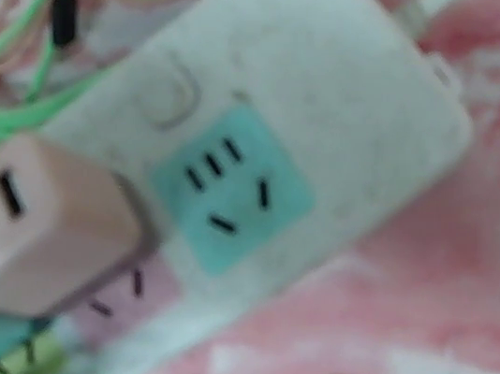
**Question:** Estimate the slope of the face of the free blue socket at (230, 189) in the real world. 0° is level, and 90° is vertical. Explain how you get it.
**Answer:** Normal (right, down, forward): (-0.23, -0.08, -0.97)
Up: (-0.24, -0.09, -0.97)
Result: 1°

